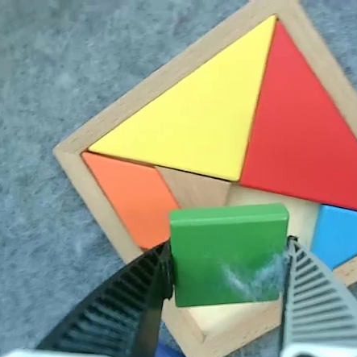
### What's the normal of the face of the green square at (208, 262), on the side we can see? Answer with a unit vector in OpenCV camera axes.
[-0.20, 0.35, -0.92]

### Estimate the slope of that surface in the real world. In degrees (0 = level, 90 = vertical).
19 deg

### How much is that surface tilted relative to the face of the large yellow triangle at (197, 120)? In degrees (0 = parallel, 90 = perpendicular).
19 deg

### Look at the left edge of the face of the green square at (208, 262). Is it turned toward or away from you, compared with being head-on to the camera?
away from me

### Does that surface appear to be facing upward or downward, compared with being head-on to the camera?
downward

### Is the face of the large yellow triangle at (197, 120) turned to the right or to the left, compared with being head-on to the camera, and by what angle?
10 deg to the left

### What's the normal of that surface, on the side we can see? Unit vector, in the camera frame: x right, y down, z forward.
[-0.23, 0.01, -0.97]

